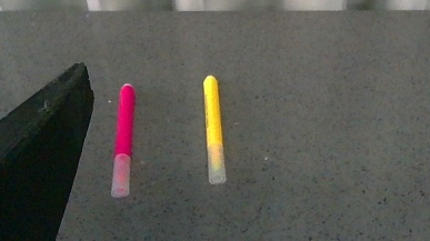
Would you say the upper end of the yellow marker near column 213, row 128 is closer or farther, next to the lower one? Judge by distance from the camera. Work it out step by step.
Ends: upper column 210, row 75; lower column 217, row 183
Axis, lower to upper (right, down, forward): x=-0.06, y=-0.75, z=0.65
Result: Farther
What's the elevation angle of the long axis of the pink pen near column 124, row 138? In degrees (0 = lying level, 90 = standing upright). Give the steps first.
Ends: lower column 119, row 197; upper column 128, row 83
Axis, upper to lower (right, down, forward): x=0.11, y=0.76, z=-0.64
Up: x=-0.04, y=-0.69, z=-0.73
Result: 3 deg
